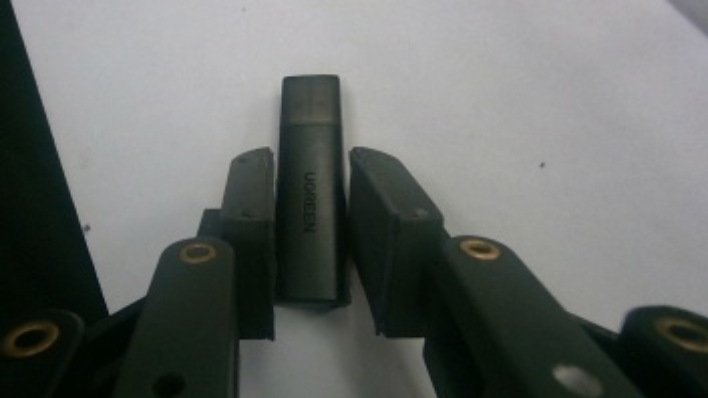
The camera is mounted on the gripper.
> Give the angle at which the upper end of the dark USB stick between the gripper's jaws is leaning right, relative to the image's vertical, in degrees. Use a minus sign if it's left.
-1
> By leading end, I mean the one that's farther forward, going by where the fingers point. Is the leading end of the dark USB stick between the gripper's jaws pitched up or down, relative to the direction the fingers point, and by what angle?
up by 52 deg
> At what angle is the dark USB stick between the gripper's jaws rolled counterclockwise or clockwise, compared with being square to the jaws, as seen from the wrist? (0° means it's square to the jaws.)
0 deg
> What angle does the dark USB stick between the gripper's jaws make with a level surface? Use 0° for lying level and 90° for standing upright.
1 deg
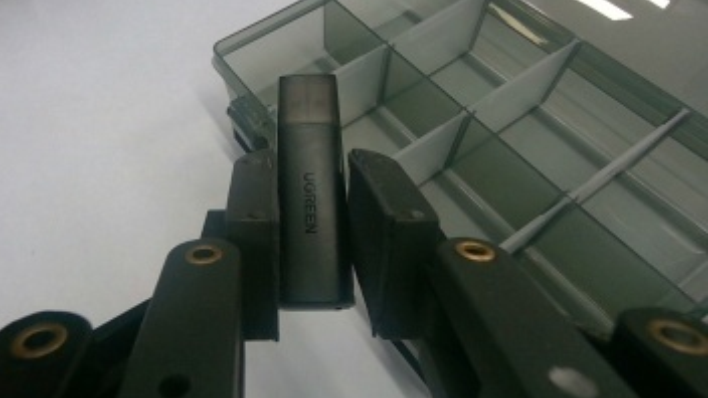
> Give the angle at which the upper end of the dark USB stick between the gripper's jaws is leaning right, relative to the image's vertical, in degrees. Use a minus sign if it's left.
-1
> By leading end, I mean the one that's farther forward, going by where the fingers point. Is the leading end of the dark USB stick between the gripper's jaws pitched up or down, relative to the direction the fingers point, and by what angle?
up by 46 deg
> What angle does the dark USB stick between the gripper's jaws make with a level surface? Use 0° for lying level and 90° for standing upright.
2 deg
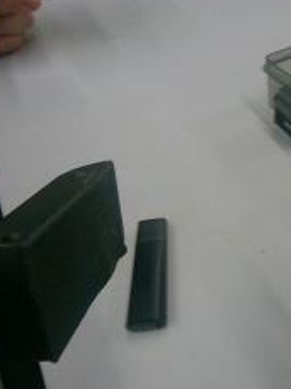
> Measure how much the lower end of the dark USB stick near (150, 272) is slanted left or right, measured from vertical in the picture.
left by 2 deg
